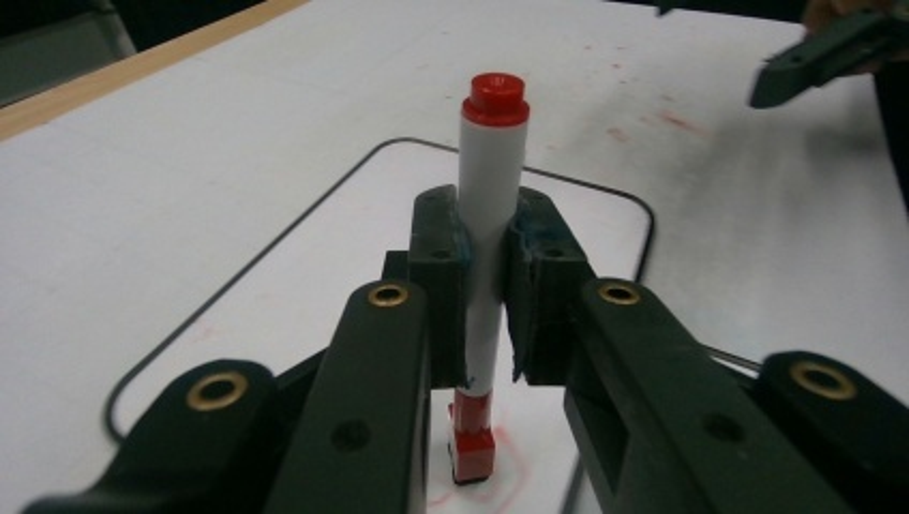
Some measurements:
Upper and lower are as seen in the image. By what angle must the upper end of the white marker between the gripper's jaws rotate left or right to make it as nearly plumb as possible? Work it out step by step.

Ends: upper (495,73); lower (470,483)
Axis, lower to upper (right, down, forward): x=0.02, y=-0.89, z=-0.45
Up: x=-0.01, y=-0.70, z=-0.71
Result: 0 deg.

